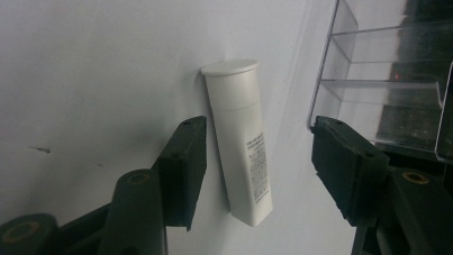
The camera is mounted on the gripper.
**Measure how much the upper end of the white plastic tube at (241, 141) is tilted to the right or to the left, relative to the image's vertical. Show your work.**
Ends: upper (228, 60); lower (254, 226)
Result: left by 9 degrees

